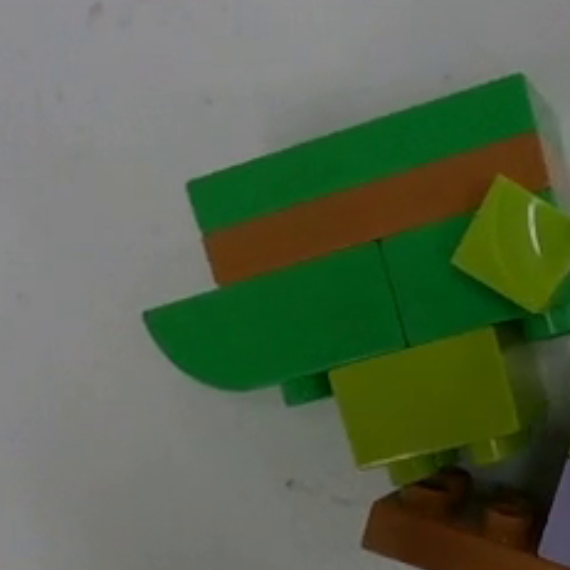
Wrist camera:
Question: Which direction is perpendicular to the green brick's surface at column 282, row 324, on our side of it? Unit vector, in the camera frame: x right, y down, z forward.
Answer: x=-0.42, y=0.00, z=-0.91

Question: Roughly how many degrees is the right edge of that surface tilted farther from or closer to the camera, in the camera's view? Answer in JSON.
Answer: {"direction": "closer", "degrees": 25}

